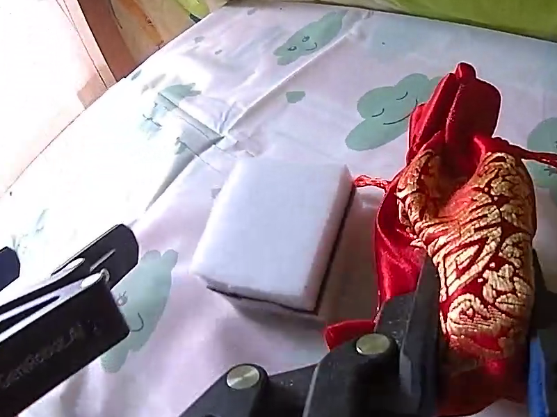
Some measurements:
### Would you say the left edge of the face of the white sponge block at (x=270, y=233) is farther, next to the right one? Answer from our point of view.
Yep.

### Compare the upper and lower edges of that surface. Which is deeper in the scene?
The upper edge.

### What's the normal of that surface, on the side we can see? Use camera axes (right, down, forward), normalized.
[-0.45, -0.53, -0.72]

